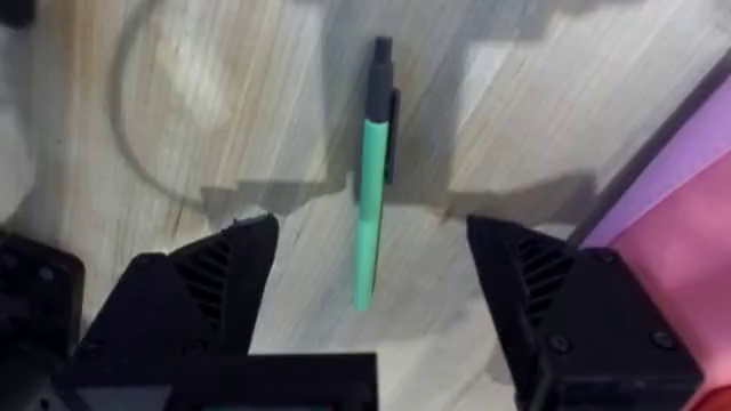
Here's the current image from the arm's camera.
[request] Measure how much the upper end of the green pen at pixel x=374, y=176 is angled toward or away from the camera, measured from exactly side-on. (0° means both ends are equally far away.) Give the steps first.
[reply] Ends: upper x=388, y=38; lower x=362, y=310
Axis, lower to upper (right, down, forward): x=0.07, y=-0.84, z=-0.54
Result: 32 degrees toward
